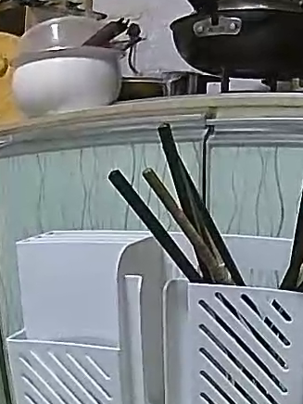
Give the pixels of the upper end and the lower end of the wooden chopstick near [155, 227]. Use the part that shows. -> [111, 171] and [199, 283]
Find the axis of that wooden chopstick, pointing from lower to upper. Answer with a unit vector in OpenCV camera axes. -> (-0.59, -0.79, -0.17)
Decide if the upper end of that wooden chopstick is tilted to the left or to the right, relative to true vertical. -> To the left
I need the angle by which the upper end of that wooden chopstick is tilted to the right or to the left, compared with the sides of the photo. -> To the left by 38°
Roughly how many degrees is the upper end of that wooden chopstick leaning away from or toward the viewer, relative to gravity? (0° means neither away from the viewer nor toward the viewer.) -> Toward the viewer by 6°
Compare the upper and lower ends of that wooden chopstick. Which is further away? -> The lower end
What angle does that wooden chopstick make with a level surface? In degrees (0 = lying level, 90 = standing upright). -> 54°
